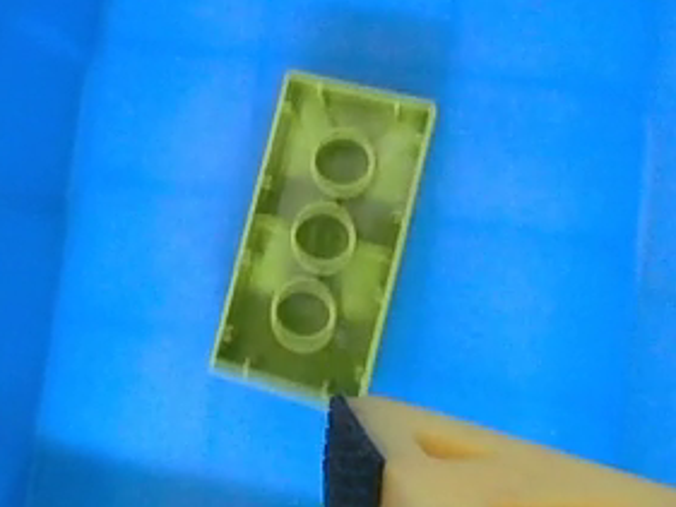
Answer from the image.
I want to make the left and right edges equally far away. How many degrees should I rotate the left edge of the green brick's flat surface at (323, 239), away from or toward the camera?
turn it toward the camera by 7°

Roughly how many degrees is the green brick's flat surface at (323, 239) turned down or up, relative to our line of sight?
up by 2°

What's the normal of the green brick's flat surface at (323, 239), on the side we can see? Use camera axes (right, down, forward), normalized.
[-0.12, -0.02, -0.99]

